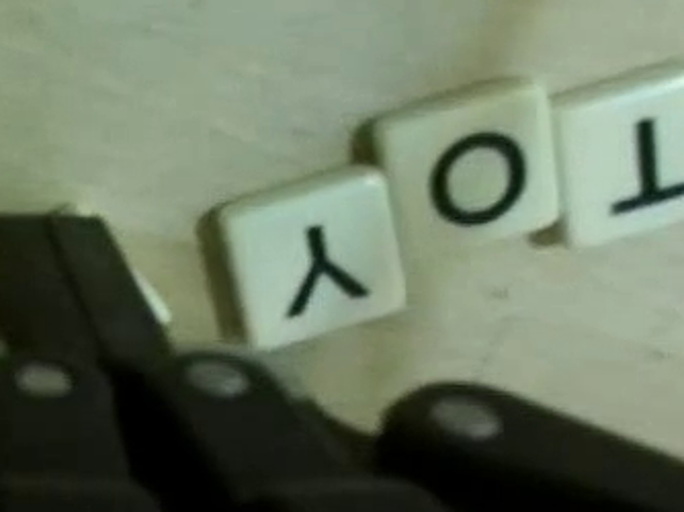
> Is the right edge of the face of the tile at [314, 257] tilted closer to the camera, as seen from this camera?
No.
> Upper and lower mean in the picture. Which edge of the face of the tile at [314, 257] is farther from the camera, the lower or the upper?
Lower.
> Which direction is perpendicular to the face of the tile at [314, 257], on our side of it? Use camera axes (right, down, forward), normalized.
(0.37, 0.42, -0.83)
